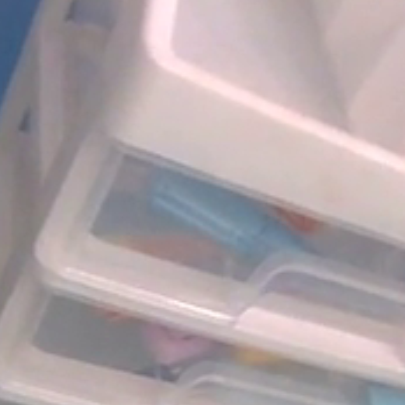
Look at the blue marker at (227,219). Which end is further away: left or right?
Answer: right
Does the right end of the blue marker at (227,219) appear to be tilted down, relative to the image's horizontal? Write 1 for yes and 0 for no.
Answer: 1
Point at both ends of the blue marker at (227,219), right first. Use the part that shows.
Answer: (302,253) and (151,185)
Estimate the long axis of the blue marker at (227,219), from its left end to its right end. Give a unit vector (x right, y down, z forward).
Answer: [0.87, 0.39, 0.29]
